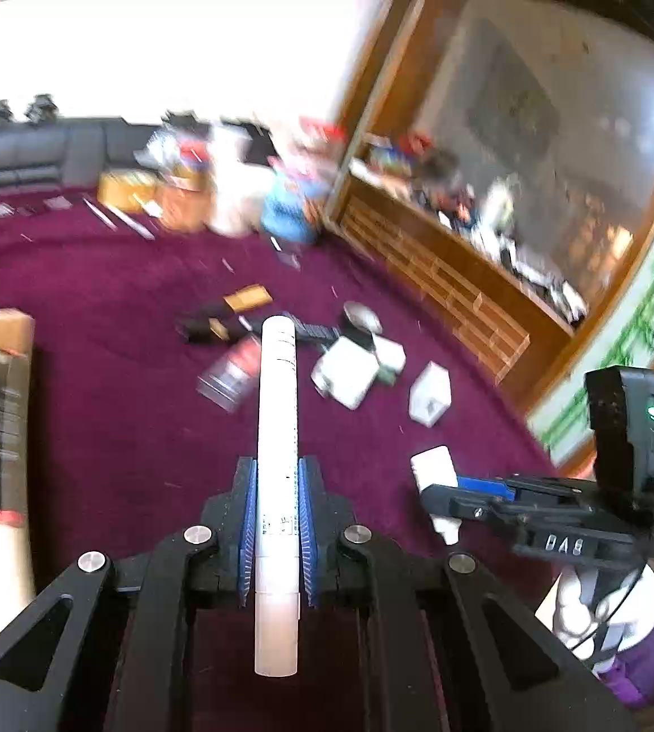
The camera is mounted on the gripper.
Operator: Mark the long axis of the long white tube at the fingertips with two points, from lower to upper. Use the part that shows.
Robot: x=278, y=676 and x=278, y=316
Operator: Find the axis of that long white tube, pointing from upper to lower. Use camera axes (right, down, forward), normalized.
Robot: (0.09, 0.74, -0.66)
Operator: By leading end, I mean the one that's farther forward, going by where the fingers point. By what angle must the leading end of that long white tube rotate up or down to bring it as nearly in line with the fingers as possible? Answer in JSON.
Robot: {"turn": "down", "degrees": 35}
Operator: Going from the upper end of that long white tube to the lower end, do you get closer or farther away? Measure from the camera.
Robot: closer
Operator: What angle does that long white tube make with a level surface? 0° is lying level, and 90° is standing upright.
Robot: 6 degrees
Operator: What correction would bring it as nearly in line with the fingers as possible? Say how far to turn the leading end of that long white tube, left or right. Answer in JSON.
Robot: {"turn": "left", "degrees": 1}
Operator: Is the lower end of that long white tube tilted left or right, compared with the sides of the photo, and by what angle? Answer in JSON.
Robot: {"direction": "none", "degrees": 0}
